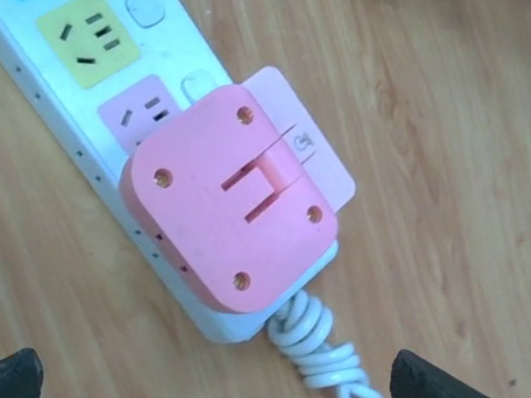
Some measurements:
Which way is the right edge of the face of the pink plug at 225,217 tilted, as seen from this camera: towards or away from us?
Away

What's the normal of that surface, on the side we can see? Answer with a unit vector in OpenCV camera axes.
(0.47, -0.19, -0.86)

